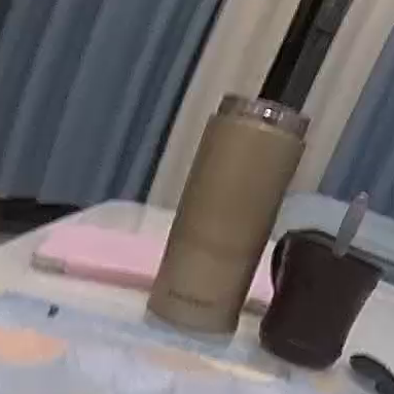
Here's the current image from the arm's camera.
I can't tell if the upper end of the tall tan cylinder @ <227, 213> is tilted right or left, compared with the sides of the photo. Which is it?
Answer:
right
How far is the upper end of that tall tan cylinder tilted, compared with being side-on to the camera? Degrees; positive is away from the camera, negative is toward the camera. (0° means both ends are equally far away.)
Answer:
-8
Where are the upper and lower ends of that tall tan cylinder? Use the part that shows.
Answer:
<268, 100> and <189, 329>
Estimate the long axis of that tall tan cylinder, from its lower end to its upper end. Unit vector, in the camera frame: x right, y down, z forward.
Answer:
[0.27, -0.96, -0.11]
